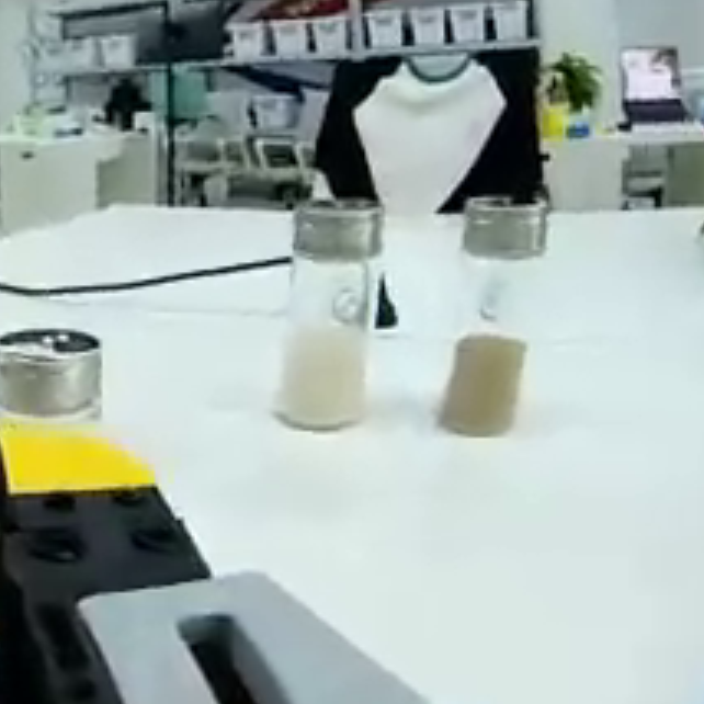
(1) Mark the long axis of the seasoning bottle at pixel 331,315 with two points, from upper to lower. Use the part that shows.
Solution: 335,201 and 318,428
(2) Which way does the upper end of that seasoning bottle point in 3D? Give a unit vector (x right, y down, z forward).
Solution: [0.05, -0.95, -0.32]
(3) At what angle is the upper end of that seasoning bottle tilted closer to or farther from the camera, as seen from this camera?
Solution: 16° closer
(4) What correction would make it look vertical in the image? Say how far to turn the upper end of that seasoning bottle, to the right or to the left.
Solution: turn it 4° left
